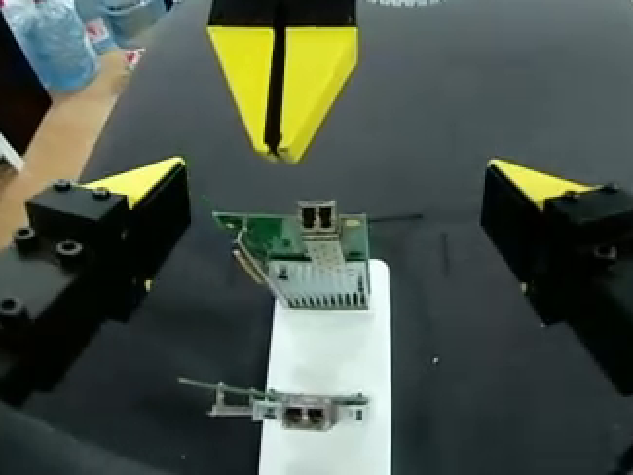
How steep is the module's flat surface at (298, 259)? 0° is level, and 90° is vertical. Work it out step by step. Normal (right, down, forward): [-0.07, 0.89, -0.46]
Up: [-0.13, -0.40, -0.91]
Result: 86°
